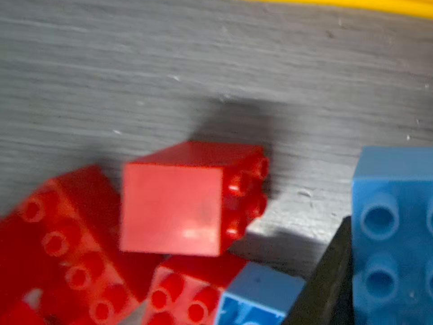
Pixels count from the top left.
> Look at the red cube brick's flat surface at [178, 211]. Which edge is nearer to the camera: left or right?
Right
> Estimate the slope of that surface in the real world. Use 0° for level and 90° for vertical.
2°
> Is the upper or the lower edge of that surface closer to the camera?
Upper
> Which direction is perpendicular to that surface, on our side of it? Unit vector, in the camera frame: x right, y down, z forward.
x=-0.54, y=0.26, z=-0.80
